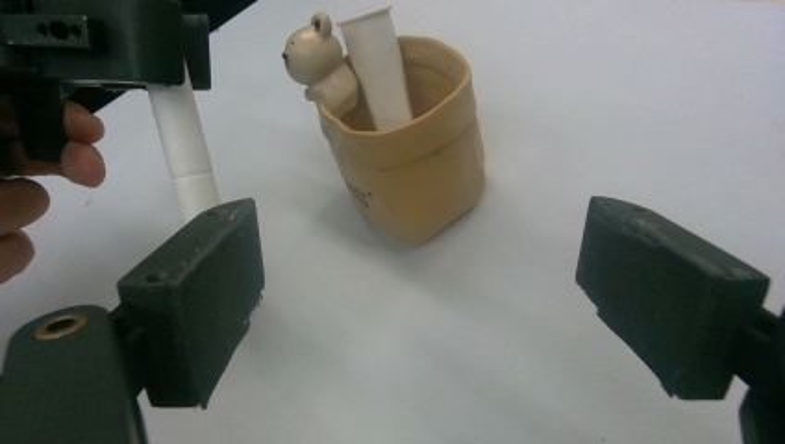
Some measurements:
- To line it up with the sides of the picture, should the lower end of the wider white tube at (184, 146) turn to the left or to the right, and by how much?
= turn it to the left by 16 deg
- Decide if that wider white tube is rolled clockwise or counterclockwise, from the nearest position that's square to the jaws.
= counterclockwise
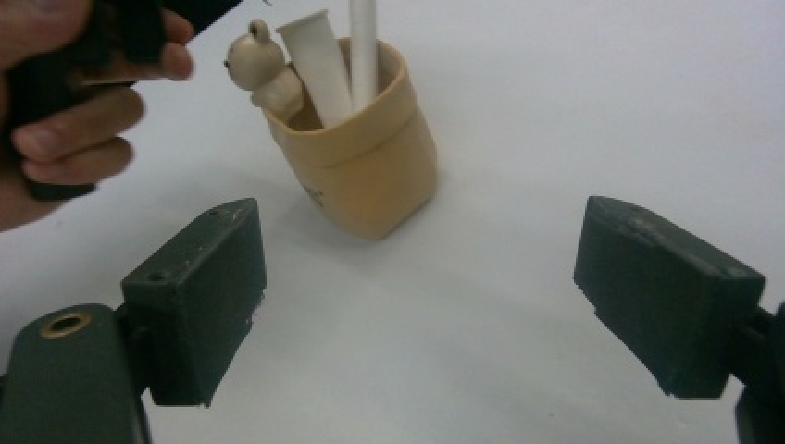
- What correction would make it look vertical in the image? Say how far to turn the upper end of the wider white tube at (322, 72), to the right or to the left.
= turn it to the right by 21 deg
